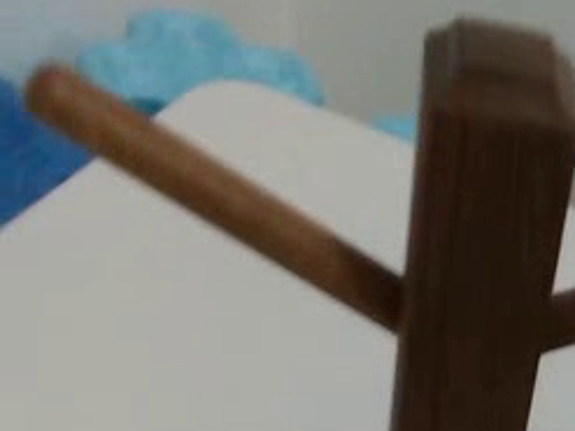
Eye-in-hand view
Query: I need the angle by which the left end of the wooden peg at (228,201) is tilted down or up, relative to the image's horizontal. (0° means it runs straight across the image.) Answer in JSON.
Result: {"direction": "up", "degrees": 31}
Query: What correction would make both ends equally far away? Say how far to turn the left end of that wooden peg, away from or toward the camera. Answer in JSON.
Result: {"turn": "away", "degrees": 13}
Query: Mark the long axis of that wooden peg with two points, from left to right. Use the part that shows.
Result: (29,79) and (407,310)
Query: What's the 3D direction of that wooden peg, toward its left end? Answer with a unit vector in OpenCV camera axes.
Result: [-0.82, -0.51, -0.26]
